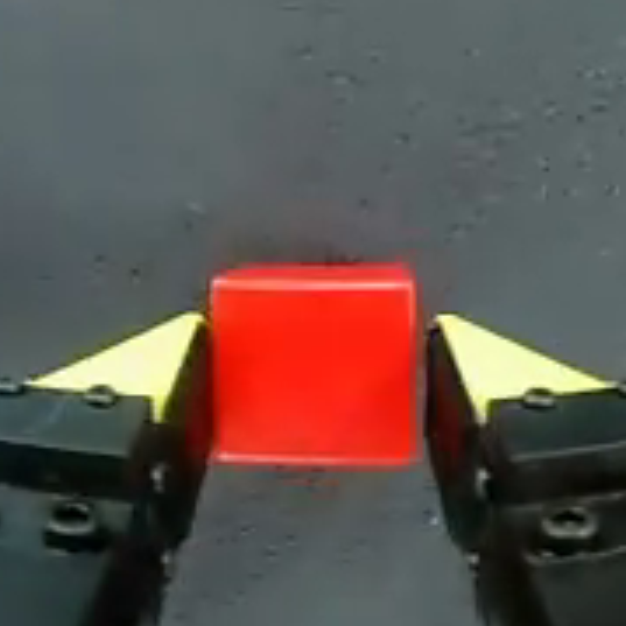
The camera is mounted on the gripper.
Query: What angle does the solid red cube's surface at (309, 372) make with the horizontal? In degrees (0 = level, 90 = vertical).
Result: 3 degrees
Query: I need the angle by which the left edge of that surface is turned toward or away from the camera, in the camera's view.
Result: Away from the camera by 7 degrees
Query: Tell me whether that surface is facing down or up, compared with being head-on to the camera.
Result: Down
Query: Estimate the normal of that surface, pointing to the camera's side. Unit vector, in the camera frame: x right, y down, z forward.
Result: (-0.11, 0.17, -0.98)
